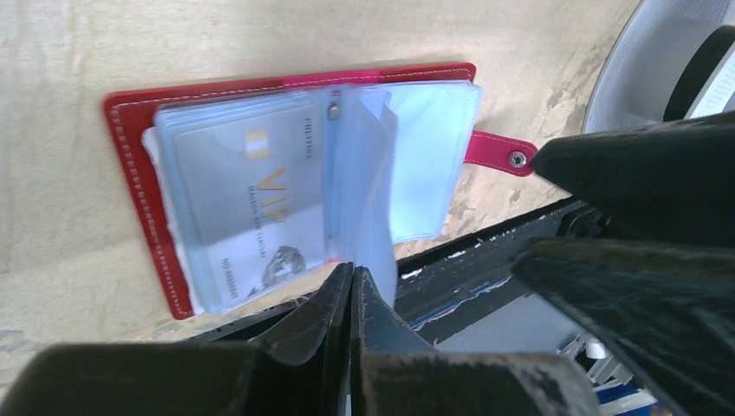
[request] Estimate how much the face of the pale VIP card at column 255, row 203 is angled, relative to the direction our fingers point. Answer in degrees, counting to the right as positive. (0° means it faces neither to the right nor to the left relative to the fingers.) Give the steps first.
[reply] Normal (right, down, forward): x=0.54, y=0.52, z=-0.66
Fingers: x=0.01, y=-0.74, z=0.67
Result: 33
